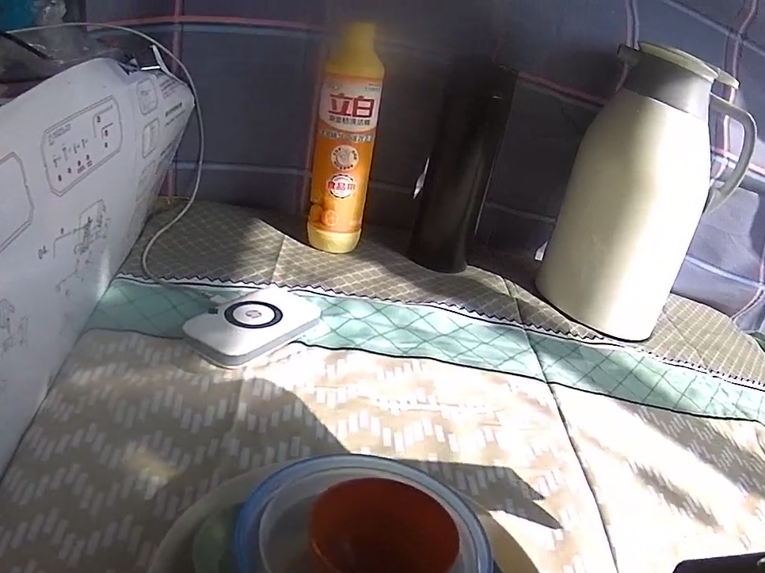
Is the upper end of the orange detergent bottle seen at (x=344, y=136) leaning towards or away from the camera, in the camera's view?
towards
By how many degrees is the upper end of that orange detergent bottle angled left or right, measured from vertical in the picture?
right by 7°
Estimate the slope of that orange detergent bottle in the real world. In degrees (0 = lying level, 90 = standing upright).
88°
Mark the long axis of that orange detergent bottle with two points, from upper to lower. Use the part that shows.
(x=357, y=21) and (x=330, y=253)
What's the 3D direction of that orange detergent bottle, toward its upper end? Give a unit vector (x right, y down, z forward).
x=0.16, y=-0.90, z=-0.41
